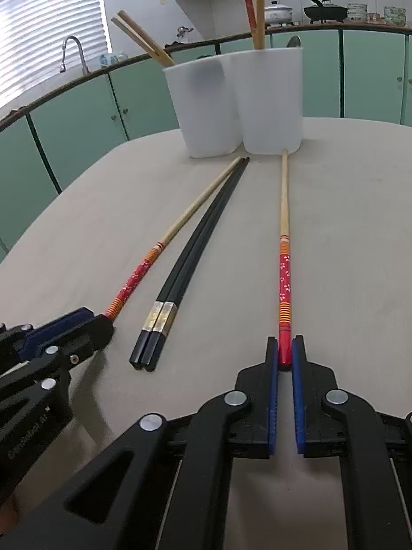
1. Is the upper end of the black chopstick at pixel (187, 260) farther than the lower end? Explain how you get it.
Ends: upper (247, 157); lower (138, 369)
Axis, lower to upper (right, down, forward): [0.32, -0.73, 0.61]
Result: Yes.
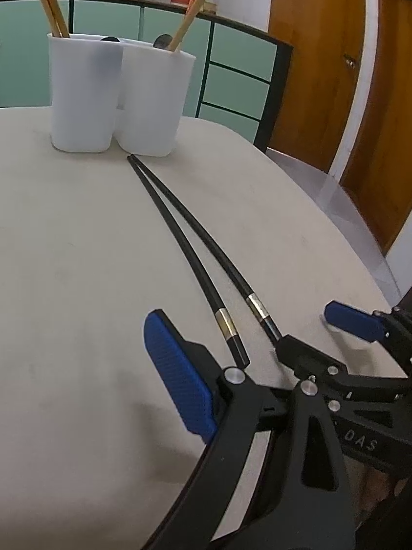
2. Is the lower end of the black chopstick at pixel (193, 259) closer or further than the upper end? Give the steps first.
Ends: lower (244, 368); upper (127, 156)
Axis, upper to lower (right, down, forward): [0.44, 0.74, -0.50]
Result: Closer.
